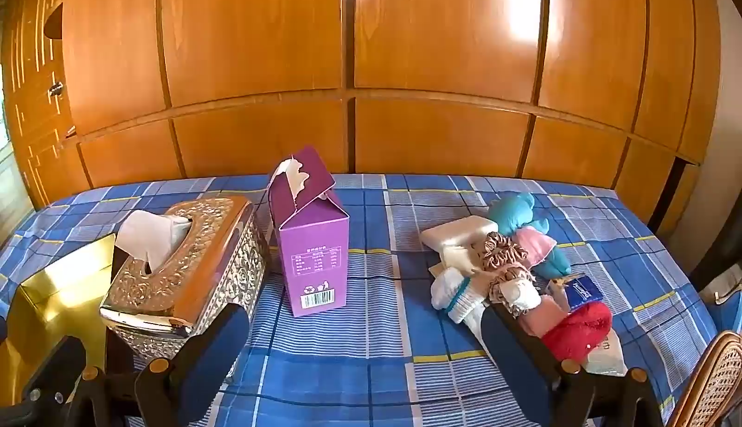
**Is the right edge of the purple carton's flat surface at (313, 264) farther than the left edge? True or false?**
True

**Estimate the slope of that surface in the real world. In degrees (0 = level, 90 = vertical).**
90°

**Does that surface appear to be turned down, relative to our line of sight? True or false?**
True

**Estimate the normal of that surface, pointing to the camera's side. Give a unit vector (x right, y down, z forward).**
x=0.39, y=0.53, z=-0.76

